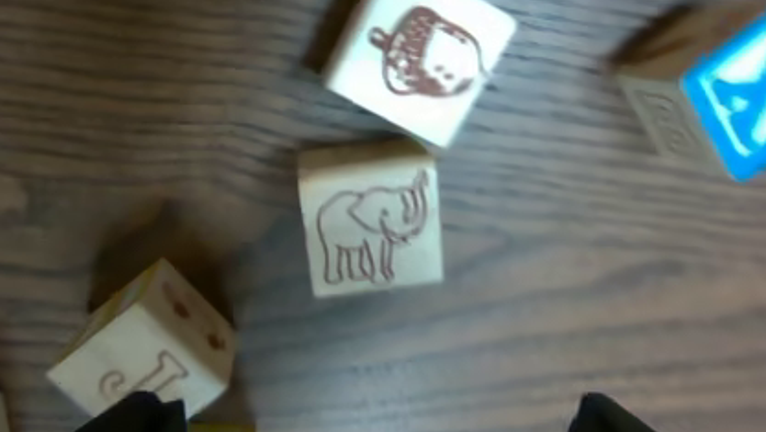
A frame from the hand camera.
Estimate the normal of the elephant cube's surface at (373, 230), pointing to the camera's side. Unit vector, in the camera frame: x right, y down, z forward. (0.12, 0.34, -0.93)
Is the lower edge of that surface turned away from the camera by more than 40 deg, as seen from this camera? No
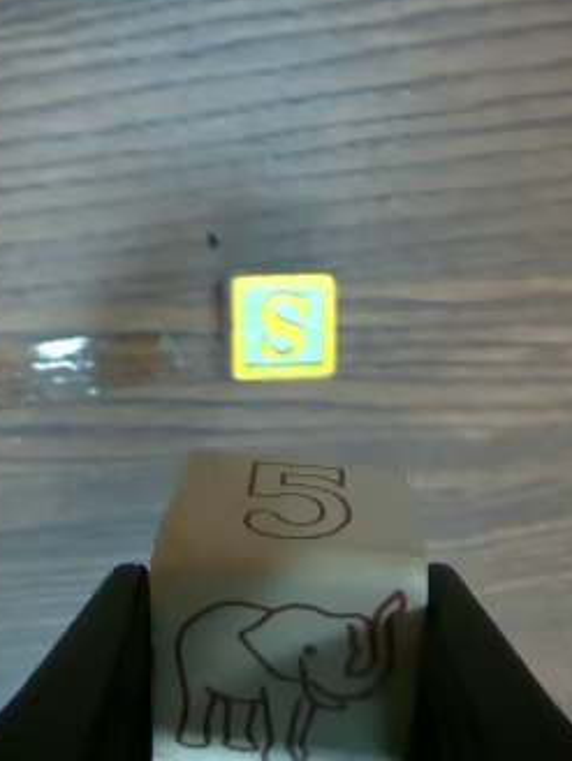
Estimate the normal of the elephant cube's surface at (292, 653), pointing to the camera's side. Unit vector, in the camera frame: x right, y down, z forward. (0.00, 0.07, -1.00)
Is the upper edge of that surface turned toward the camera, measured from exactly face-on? Yes
